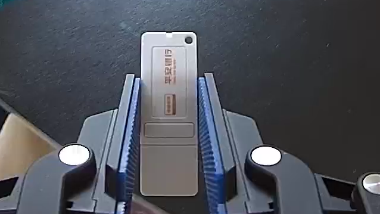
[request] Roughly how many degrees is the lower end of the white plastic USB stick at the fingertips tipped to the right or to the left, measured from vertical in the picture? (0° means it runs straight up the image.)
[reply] 0 deg
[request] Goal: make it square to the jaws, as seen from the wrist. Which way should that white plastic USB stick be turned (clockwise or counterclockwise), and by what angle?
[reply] 0 deg
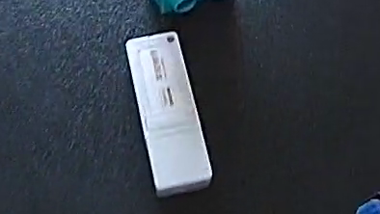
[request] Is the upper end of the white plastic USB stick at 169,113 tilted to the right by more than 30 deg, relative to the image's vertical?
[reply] no
